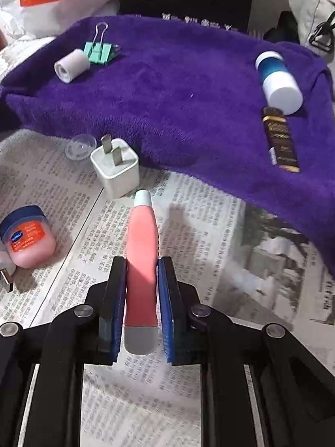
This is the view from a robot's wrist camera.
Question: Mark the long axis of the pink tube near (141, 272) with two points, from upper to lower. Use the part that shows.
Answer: (142, 189) and (141, 355)

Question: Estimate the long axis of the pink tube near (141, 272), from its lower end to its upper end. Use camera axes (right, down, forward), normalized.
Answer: (-0.05, -0.88, 0.48)

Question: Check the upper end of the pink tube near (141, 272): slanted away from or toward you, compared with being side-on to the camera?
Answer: Away

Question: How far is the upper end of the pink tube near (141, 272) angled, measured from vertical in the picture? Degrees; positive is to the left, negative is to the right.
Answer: 0

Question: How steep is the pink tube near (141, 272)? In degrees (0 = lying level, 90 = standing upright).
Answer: 4°

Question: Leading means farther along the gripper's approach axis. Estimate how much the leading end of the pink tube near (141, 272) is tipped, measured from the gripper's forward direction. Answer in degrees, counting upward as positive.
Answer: 41

